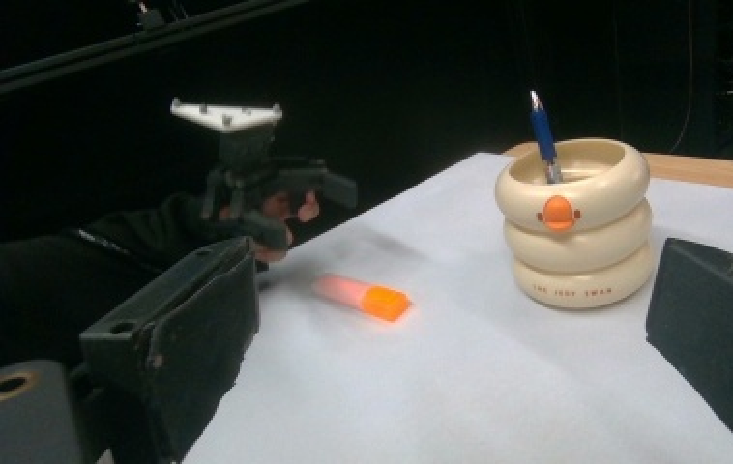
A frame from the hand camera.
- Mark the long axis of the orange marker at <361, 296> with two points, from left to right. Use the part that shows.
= <315, 280> and <407, 311>
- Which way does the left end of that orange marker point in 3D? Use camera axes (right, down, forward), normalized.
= [-0.67, -0.12, 0.73]
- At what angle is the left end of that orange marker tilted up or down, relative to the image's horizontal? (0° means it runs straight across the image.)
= up by 18 deg
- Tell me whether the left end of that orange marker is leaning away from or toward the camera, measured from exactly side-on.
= away from the camera
